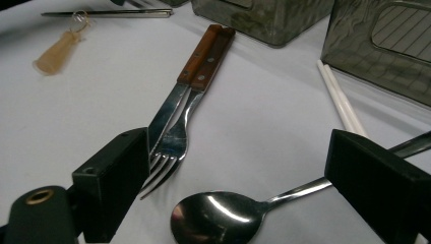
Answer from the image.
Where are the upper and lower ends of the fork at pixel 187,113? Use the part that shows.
228,26 and 146,201
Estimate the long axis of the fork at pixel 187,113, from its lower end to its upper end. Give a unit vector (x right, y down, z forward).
[0.29, -0.80, 0.53]
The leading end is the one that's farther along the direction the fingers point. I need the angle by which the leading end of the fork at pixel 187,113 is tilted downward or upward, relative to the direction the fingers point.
39° up
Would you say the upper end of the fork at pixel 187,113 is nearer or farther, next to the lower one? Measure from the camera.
farther
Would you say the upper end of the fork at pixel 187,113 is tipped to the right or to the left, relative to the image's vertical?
right
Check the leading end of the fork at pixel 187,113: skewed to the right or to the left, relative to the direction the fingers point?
right
